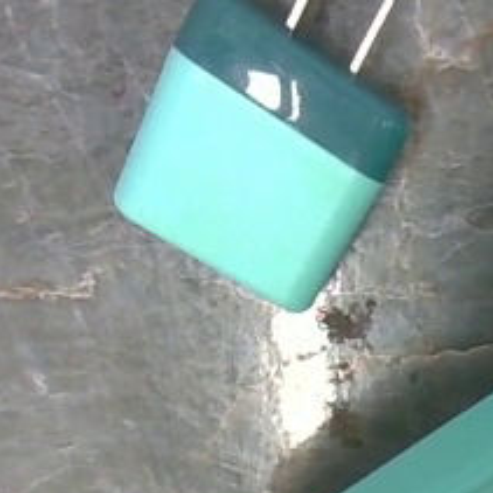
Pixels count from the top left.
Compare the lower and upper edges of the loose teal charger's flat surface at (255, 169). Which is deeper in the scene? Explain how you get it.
Normal (right, down, forward): x=-0.20, y=0.22, z=-0.96
Result: The lower edge
